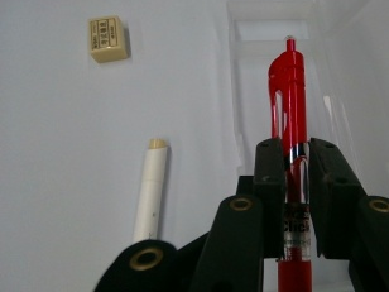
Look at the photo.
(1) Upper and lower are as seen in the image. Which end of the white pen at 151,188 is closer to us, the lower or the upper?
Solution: the lower end
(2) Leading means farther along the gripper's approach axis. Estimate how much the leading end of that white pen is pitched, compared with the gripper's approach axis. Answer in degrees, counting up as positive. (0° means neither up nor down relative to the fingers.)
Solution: 52
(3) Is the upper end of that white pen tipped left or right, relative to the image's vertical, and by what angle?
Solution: right by 8 deg
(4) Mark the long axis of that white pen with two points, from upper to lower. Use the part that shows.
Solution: 159,139 and 144,242
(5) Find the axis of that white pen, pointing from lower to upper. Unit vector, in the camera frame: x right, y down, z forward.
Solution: x=0.09, y=-0.95, z=0.31
